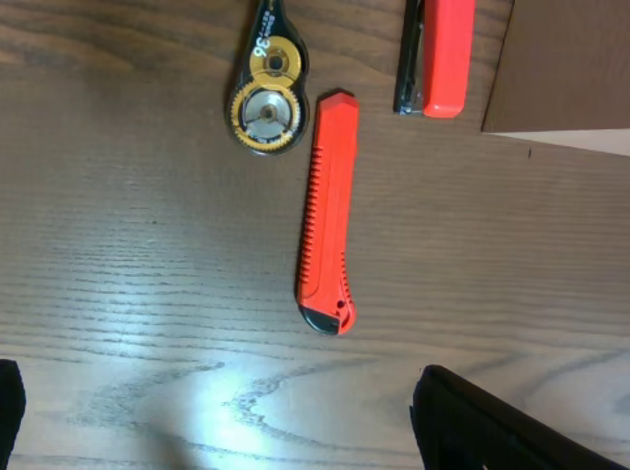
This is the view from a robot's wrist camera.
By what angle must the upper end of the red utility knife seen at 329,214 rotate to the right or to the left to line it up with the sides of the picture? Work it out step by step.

Ends: upper 341,91; lower 316,332
Result: Turn it 6 deg left.

